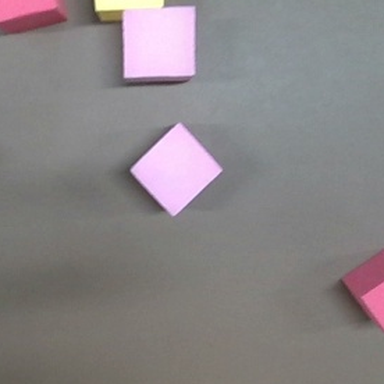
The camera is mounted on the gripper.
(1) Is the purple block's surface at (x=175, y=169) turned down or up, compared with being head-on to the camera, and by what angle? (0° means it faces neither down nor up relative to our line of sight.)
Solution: Down by 3 deg
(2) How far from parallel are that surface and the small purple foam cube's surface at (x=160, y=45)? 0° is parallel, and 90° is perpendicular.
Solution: 3 deg
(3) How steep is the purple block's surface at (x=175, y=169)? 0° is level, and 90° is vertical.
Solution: 2 deg
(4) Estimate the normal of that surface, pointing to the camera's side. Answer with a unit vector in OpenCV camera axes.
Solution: [0.05, 0.09, -0.99]
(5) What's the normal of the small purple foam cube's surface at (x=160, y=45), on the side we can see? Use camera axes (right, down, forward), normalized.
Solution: [0.05, 0.14, -0.99]
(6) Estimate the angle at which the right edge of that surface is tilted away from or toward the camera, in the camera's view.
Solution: 0 deg
